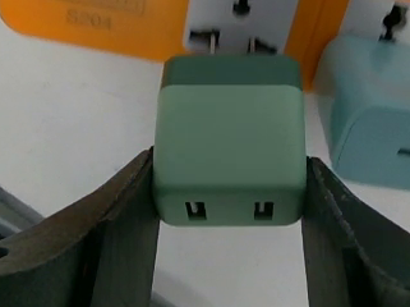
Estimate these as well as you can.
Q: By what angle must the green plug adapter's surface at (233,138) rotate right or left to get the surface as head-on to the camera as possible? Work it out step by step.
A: Normal (right, down, forward): (-0.08, -0.25, -0.97)
Result: Turn it 2° right
